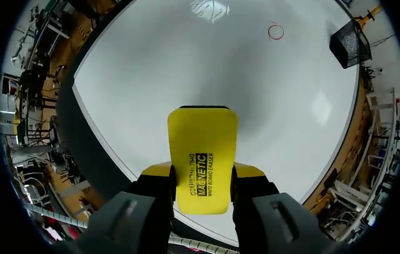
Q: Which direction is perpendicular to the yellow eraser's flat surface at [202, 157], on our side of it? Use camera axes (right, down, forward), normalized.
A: x=-0.04, y=0.15, z=-0.99
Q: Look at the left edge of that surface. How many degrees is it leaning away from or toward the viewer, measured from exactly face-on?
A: 1 degree away from the viewer.
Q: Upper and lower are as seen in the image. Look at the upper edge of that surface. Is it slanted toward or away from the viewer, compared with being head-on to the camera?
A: Toward the viewer.
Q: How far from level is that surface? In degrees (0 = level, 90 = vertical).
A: 5 degrees.
